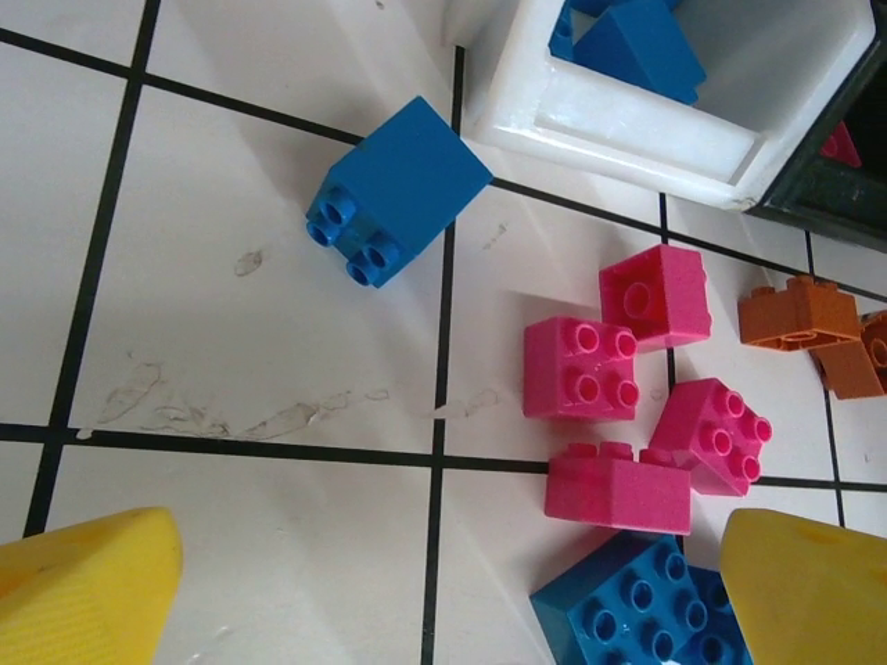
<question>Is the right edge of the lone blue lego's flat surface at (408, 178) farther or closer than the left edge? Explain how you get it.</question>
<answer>Normal (right, down, forward): [0.41, -0.19, -0.89]
Result: Farther</answer>
